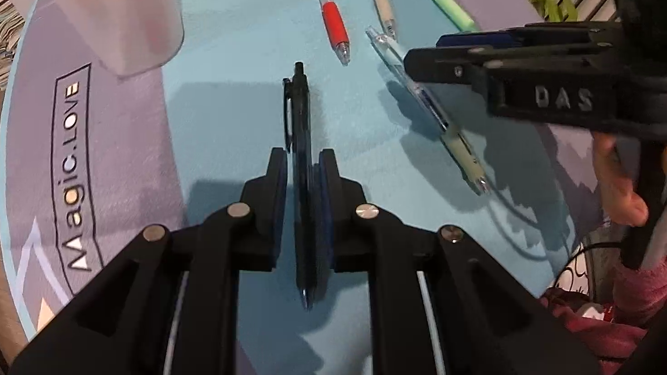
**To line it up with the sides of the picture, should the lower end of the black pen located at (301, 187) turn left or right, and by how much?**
turn it left by 4 degrees

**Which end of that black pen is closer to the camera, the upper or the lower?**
the lower end

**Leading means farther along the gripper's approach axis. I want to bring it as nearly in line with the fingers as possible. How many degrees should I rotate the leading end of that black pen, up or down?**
turn it down by 44 degrees

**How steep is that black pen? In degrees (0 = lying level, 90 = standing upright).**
2 degrees

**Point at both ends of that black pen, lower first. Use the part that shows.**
(310, 309) and (293, 62)

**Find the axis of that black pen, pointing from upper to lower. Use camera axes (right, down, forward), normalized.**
[0.10, 0.98, -0.17]

